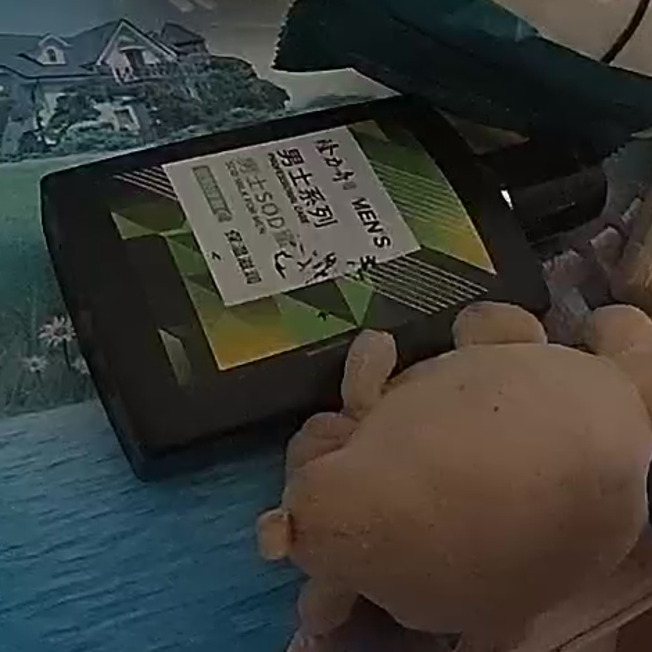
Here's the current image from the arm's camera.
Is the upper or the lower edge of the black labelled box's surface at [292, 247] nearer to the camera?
the lower edge

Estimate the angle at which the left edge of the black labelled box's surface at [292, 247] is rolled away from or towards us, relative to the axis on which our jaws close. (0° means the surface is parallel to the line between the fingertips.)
12° towards us

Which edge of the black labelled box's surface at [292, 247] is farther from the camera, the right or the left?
the right edge

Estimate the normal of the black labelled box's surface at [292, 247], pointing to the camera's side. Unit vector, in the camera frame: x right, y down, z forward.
[0.26, -0.44, -0.86]

